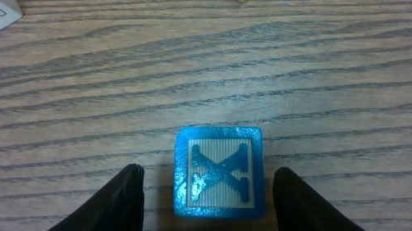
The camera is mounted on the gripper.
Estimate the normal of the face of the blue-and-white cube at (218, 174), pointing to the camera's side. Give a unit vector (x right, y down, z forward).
(-0.12, -0.17, -0.98)
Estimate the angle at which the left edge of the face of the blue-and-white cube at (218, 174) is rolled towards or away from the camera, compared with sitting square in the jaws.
Away by 4 deg.
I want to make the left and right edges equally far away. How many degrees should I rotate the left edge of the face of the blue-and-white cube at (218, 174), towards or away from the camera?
Turn it towards the camera by 4 deg.
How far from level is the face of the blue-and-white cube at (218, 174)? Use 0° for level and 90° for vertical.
2 deg.
